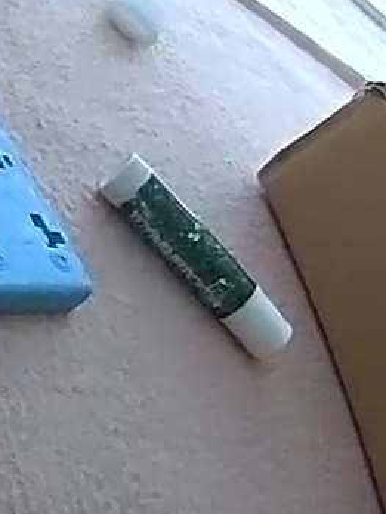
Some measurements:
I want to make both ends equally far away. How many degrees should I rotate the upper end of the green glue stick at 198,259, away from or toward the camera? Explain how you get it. Ends: upper 115,170; lower 277,352
Axis, lower to upper (right, down, forward): [-0.65, -0.72, -0.24]
Result: turn it away from the camera by 15°
